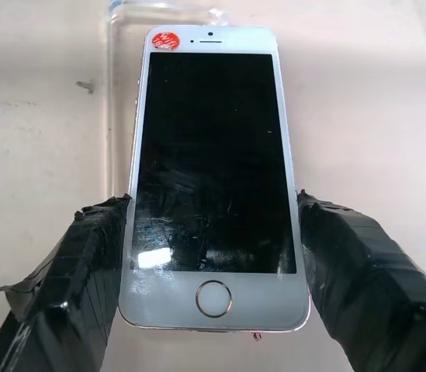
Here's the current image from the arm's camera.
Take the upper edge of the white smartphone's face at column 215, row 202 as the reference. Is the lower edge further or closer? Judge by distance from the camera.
Closer.
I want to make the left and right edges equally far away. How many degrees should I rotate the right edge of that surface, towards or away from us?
Turn it 6° towards us.
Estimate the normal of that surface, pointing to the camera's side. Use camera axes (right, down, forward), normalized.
x=0.09, y=-0.39, z=-0.91
